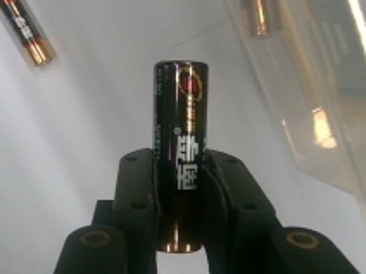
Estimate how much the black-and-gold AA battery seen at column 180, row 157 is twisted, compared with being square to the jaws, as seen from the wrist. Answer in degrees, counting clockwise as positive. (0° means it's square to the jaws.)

-1

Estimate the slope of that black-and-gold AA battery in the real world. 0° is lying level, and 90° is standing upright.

3°

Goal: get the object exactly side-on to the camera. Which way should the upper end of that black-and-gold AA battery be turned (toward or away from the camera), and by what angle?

turn it 6° away from the camera

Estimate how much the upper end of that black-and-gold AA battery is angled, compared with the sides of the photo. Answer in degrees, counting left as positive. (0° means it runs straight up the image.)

0

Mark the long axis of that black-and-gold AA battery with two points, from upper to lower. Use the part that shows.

column 181, row 61 and column 180, row 252

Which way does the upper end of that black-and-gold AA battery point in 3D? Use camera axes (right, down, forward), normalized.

[0.00, -1.00, -0.05]

